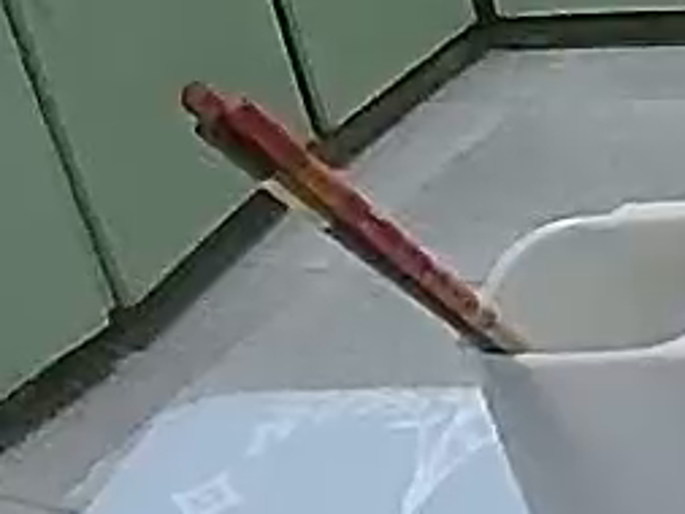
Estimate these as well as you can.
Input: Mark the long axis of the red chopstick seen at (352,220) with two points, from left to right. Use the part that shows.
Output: (187,85) and (520,354)
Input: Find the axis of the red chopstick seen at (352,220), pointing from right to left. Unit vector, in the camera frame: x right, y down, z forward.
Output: x=-0.71, y=-0.55, z=-0.43
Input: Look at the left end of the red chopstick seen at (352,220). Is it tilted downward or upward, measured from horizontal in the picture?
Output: Upward
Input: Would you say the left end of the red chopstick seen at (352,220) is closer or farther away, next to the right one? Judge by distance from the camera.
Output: Closer
